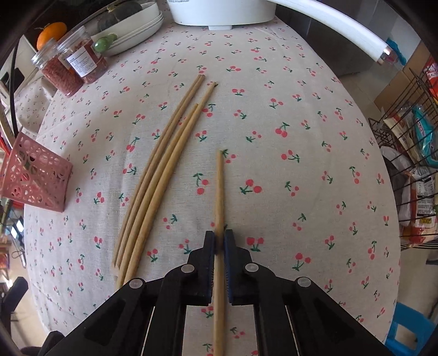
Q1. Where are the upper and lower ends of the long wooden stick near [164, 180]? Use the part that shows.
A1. [215, 82] and [128, 284]

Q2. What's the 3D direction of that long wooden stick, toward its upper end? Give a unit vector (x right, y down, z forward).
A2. [0.34, -0.90, 0.28]

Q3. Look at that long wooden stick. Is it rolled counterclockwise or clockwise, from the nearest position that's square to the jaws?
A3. Clockwise.

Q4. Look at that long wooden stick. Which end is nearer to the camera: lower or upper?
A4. The lower end.

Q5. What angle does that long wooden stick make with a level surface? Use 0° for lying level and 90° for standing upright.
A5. 1°.

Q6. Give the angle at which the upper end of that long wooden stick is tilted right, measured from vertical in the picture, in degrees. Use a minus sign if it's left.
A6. 23

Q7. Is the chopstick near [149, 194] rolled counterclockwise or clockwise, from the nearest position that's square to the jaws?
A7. Clockwise.

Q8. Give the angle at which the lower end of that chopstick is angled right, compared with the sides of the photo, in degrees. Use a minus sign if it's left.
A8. -23

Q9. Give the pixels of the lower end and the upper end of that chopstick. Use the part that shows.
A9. [117, 290] and [196, 103]

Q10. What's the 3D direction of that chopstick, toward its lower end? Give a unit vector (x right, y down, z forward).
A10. [-0.35, 0.89, -0.30]

